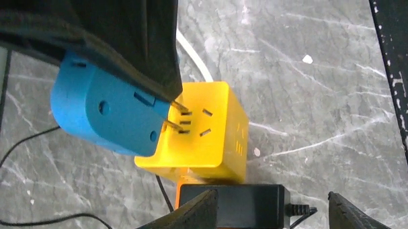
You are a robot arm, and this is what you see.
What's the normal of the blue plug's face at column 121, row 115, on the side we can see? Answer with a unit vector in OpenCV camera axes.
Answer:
(0.87, 0.08, -0.48)
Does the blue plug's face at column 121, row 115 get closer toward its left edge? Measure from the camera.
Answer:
yes
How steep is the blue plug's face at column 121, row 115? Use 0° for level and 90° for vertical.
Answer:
85 deg
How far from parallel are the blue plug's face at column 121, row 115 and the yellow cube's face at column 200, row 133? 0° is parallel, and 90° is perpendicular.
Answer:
85 deg
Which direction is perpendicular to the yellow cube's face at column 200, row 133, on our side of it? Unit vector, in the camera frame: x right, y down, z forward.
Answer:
(-0.35, -0.37, -0.86)
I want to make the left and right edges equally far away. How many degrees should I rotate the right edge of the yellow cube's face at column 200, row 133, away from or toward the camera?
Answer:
turn it 22 deg away from the camera
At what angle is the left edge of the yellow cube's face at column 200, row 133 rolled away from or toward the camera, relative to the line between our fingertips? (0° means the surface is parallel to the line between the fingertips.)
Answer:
6 deg away from the camera
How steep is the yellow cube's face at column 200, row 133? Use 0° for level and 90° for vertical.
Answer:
1 deg
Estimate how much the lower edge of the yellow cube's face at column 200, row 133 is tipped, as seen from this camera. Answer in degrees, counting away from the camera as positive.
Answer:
-20
